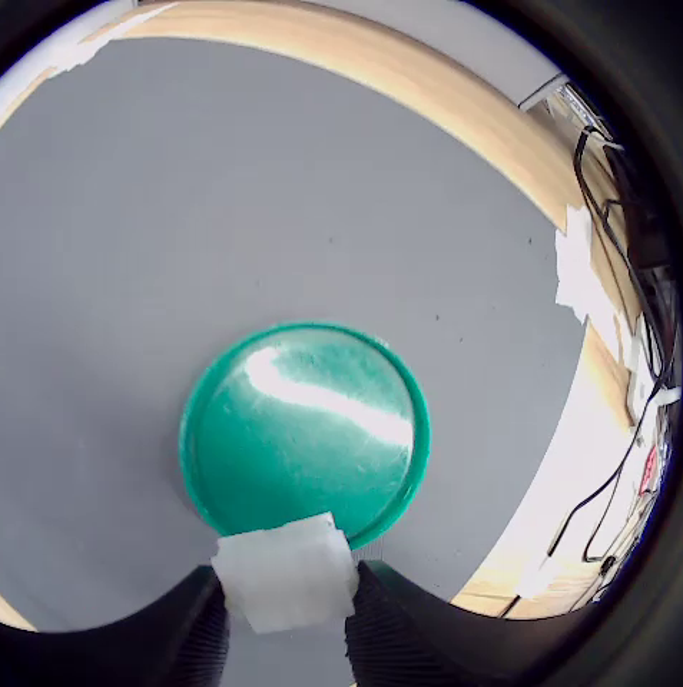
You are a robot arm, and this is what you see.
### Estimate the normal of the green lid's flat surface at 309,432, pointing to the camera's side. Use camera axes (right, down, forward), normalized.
[0.18, -0.07, -0.98]

